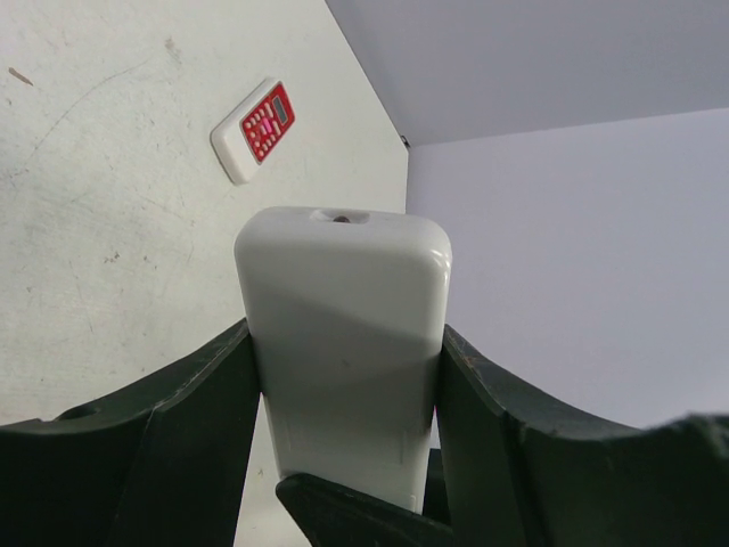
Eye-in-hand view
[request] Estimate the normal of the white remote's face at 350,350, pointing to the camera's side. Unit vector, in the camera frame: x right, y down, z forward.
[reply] x=-0.14, y=0.51, z=-0.85
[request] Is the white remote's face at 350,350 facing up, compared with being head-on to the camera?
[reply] No
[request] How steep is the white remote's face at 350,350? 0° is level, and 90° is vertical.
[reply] 80 degrees
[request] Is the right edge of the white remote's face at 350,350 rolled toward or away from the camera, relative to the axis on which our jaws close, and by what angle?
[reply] Toward by 7 degrees
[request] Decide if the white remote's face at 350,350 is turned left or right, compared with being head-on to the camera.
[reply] Left
